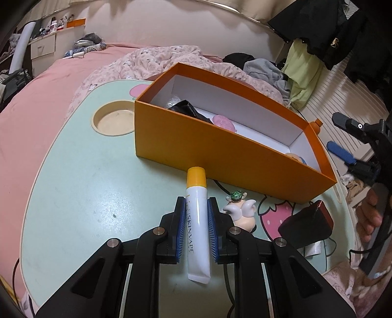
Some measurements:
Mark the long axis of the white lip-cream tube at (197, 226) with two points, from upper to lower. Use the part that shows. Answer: (195, 166) and (199, 284)
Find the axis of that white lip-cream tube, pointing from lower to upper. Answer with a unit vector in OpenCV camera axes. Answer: x=-0.03, y=-0.86, z=0.50
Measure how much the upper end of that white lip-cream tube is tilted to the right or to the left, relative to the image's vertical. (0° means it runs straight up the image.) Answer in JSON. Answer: {"direction": "left", "degrees": 2}
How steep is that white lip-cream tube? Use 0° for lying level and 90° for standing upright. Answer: 7 degrees
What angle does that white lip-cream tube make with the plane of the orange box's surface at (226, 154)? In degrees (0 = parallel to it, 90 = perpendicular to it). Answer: 73 degrees
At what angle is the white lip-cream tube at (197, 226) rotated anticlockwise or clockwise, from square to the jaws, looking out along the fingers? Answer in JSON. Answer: {"direction": "anticlockwise", "degrees": 2}
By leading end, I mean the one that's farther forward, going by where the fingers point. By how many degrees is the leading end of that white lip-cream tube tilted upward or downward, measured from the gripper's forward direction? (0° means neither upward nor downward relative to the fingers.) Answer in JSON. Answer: {"direction": "up", "degrees": 46}
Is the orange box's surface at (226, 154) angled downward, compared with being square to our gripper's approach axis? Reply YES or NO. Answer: YES
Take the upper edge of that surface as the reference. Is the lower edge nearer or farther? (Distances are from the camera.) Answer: farther
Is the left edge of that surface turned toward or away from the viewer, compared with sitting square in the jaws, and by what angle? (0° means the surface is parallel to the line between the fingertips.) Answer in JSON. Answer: {"direction": "away", "degrees": 9}
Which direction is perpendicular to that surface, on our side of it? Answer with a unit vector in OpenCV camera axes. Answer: x=-0.15, y=0.71, z=-0.69
